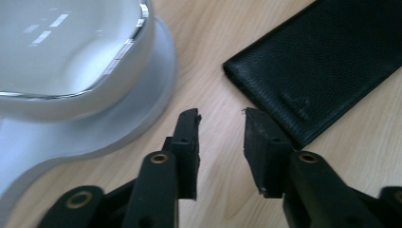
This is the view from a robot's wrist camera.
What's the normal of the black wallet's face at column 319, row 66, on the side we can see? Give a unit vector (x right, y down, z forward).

x=-0.08, y=-0.35, z=-0.93

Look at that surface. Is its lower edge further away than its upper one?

No.

